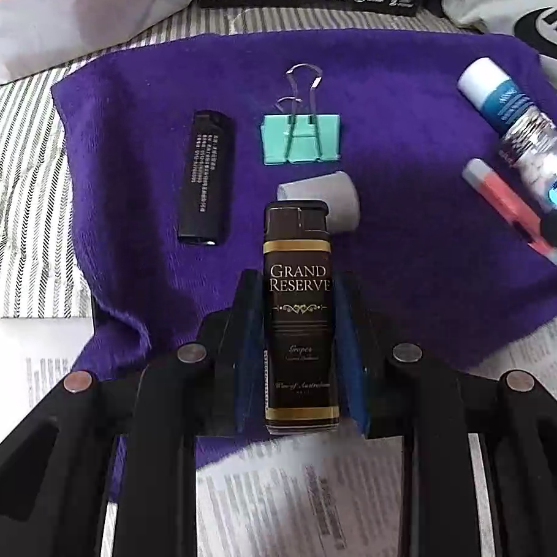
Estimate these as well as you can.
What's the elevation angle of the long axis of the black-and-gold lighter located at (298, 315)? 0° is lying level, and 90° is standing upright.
4°
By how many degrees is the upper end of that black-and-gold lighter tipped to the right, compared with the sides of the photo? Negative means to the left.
-1
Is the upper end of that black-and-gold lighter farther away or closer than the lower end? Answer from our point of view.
farther away
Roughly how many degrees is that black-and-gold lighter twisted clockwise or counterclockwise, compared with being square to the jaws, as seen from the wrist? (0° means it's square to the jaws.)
1° CCW
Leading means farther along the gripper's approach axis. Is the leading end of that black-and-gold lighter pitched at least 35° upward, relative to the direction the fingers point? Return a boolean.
true
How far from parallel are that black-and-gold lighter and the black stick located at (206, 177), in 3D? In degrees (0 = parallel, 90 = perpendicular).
4°
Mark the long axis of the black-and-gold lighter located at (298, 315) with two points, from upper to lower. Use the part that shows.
(296, 196) and (300, 433)
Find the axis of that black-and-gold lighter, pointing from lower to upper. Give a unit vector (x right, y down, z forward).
[0.00, -0.97, 0.25]
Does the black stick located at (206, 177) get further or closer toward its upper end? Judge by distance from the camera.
further
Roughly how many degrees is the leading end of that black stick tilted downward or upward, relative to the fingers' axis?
42° up
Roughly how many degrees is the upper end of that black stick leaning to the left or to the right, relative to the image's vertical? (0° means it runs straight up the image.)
7° right
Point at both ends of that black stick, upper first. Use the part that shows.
(215, 111) and (199, 245)
